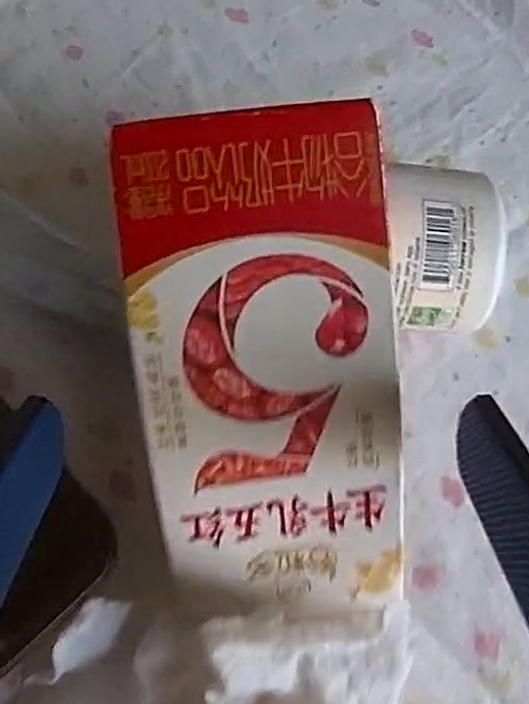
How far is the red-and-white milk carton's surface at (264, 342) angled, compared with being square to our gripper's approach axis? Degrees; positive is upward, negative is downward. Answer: 10
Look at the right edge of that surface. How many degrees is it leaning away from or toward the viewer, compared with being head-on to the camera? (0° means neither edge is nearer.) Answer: 0°
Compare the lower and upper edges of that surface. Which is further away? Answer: the lower edge
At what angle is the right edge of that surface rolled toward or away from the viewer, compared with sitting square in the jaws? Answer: toward the viewer by 1°
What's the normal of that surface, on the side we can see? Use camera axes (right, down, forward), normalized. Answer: (0.00, 0.25, -0.97)
